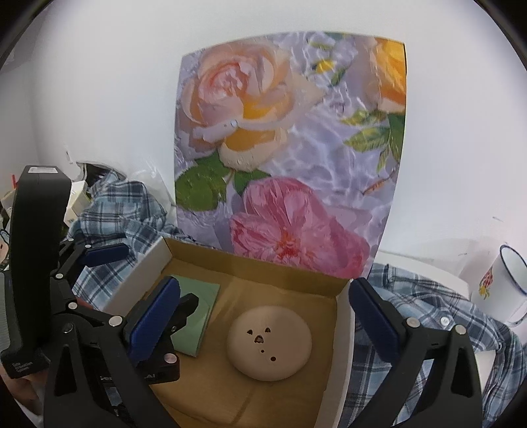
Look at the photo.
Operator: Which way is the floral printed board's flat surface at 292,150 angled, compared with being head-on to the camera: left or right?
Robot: left
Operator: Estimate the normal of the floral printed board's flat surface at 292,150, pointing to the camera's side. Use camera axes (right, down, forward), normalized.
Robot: x=-0.42, y=0.29, z=-0.86
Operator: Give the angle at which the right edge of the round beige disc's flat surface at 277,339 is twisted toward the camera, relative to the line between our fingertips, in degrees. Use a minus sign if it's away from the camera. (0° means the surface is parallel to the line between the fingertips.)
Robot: 3
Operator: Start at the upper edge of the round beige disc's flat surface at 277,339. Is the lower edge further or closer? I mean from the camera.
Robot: closer
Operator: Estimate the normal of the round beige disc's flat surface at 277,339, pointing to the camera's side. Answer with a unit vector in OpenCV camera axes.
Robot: x=-0.04, y=-0.77, z=-0.64
